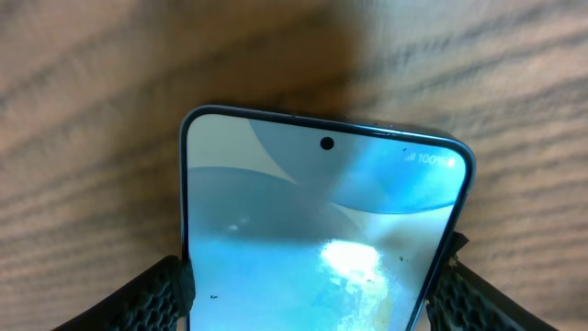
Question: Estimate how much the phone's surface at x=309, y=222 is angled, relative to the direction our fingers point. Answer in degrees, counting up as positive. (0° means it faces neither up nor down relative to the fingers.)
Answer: 6

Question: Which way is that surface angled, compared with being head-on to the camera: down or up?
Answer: down

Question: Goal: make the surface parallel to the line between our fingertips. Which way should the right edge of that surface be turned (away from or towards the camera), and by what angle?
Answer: turn it away from the camera by 3°

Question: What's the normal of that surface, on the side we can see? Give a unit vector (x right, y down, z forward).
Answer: [-0.06, 0.34, -0.94]

